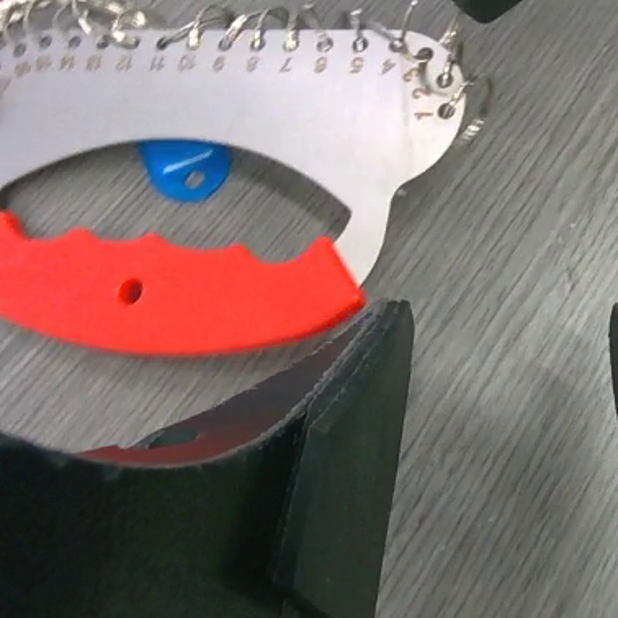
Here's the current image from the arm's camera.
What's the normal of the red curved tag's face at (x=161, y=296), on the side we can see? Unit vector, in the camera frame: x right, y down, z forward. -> x=-0.44, y=-0.16, z=-0.89
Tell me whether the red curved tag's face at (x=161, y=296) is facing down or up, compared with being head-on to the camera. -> Up.
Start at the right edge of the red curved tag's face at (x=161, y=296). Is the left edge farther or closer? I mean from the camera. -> Farther.
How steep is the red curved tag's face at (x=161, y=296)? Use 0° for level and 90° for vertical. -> 15°.
